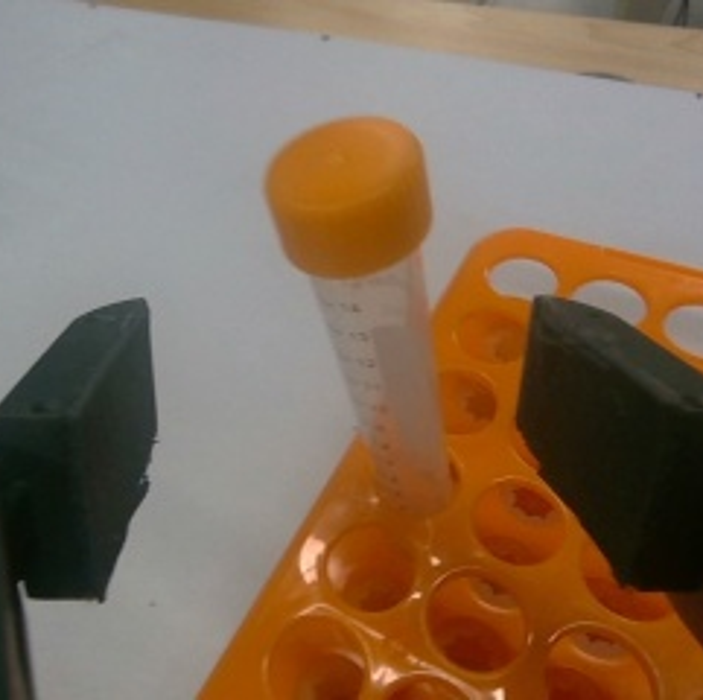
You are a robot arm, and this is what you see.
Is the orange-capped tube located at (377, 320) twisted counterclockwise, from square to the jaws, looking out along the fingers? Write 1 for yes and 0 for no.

1

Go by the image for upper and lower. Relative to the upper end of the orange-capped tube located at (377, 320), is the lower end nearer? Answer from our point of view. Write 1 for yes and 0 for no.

0

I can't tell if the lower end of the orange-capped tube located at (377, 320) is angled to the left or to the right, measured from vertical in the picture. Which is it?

To the right

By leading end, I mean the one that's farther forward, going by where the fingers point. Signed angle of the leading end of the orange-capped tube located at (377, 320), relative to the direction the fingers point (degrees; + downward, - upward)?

58

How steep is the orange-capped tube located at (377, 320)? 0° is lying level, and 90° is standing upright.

83 degrees

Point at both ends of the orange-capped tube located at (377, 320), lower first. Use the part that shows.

(427, 515) and (327, 124)

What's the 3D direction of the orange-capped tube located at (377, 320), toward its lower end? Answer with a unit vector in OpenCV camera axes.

(0.20, 0.62, 0.76)

